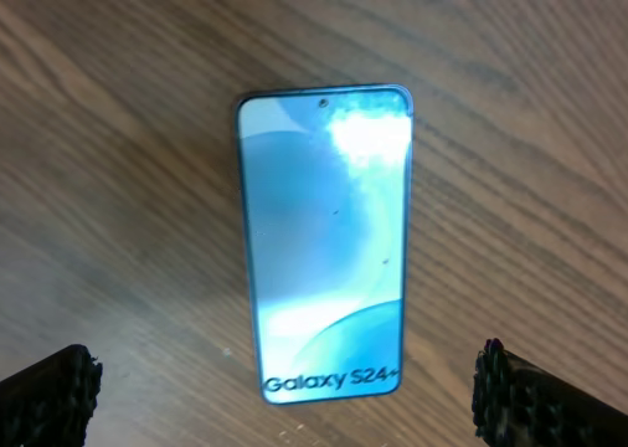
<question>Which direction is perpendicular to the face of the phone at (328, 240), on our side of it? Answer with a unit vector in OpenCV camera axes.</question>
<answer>(0.13, 0.29, -0.95)</answer>
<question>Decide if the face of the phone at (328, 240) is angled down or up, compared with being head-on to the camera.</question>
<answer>down</answer>
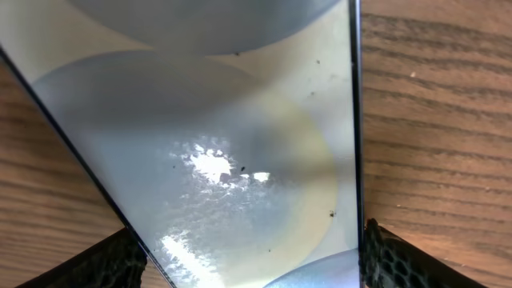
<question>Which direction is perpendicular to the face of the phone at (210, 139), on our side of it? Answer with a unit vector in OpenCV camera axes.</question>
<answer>(0.04, 0.46, -0.89)</answer>
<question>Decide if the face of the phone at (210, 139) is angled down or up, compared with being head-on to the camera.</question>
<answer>down</answer>
